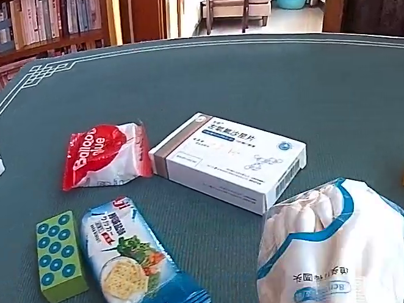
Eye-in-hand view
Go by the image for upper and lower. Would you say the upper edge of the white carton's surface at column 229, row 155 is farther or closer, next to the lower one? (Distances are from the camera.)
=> farther
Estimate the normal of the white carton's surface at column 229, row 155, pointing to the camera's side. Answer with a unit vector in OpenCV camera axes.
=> x=-0.11, y=-0.80, z=-0.59
